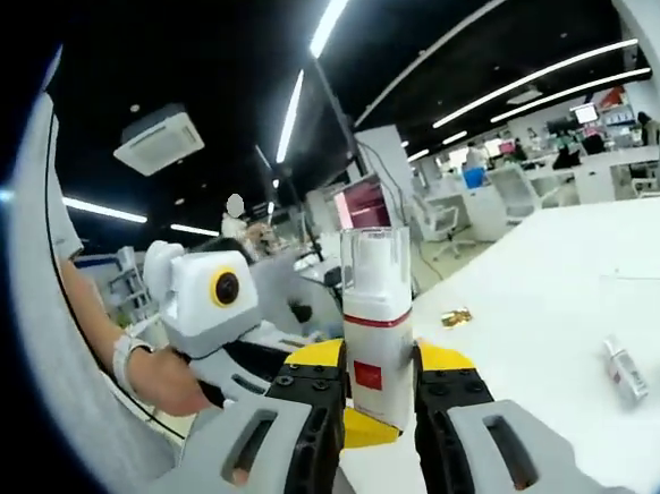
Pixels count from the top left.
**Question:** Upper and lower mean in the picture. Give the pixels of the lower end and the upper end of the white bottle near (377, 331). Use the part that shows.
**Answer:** (386, 431) and (369, 228)

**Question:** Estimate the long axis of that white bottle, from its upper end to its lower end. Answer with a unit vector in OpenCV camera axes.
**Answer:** (0.08, 1.00, 0.04)

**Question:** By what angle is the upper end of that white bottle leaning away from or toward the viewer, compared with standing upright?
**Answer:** 5° away from the viewer

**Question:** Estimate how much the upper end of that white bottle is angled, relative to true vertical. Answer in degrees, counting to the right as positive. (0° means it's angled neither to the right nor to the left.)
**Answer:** 17

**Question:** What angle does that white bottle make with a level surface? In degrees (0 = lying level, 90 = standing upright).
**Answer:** 72°

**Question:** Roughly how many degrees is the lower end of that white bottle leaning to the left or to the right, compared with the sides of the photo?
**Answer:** 5° to the right

